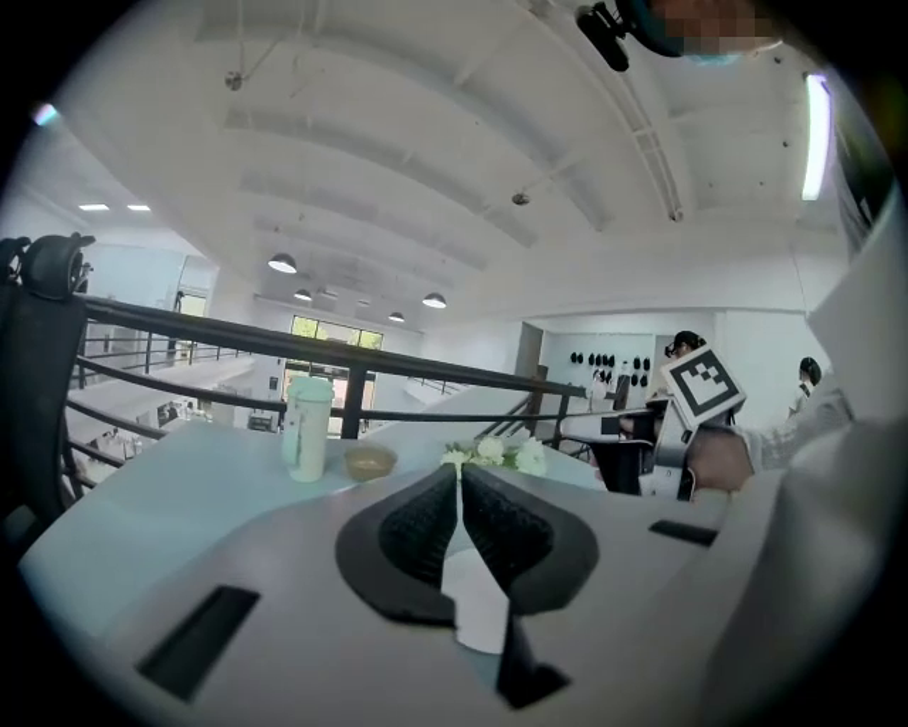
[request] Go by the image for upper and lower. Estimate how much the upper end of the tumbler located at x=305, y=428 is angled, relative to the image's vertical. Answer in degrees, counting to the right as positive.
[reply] 4
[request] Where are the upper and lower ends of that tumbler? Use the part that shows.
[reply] x=311, y=376 and x=303, y=482
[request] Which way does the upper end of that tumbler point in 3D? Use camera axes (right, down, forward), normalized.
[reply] (0.17, -0.98, 0.04)
